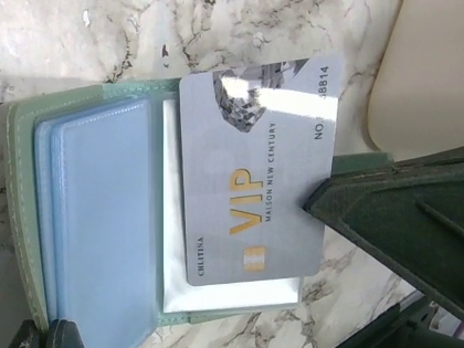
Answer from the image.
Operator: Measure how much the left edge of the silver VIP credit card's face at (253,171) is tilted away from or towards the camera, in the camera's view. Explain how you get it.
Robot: Normal (right, down, forward): x=0.38, y=0.23, z=-0.90
Result: 25 degrees towards the camera
